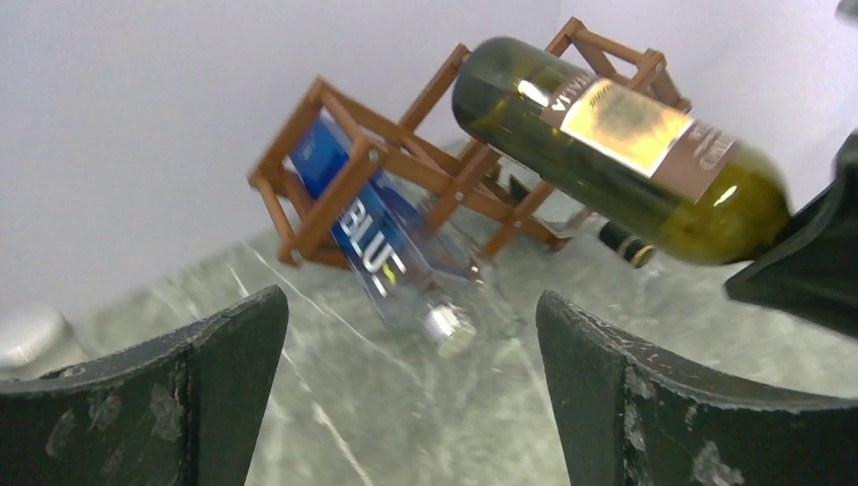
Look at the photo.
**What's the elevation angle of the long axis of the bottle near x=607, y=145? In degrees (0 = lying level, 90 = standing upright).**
8 deg

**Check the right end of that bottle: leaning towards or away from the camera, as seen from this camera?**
Towards

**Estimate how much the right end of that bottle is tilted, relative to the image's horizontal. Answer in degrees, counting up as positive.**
-29

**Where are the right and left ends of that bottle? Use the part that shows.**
x=776, y=241 and x=462, y=64

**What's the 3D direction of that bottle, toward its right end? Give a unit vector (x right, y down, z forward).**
(0.69, 0.58, -0.43)

